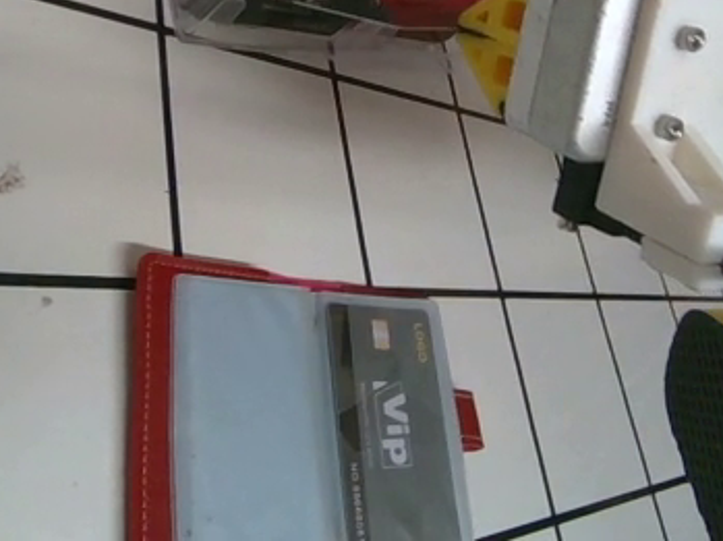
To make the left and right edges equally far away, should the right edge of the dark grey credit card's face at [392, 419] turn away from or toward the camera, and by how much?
Turn it 45° toward the camera
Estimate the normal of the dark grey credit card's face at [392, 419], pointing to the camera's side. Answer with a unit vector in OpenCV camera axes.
[0.68, -0.23, -0.69]
